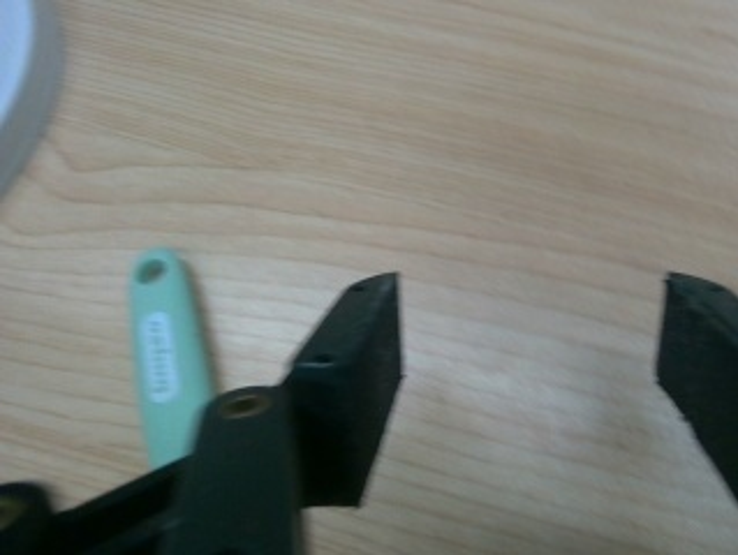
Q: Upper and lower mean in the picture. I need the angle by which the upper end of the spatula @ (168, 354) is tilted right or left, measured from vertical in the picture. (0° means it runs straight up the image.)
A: 6 degrees left
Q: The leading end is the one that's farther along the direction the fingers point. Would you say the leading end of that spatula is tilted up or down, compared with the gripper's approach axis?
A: up
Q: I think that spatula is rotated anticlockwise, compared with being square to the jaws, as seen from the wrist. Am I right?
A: yes
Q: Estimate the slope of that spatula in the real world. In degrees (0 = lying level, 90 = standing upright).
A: 1 degree
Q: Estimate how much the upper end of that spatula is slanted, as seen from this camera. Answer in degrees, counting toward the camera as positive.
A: -27
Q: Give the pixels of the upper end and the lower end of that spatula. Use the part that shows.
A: (157, 248) and (180, 462)
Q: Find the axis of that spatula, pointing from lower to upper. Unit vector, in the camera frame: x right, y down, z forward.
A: (-0.26, -0.83, 0.49)
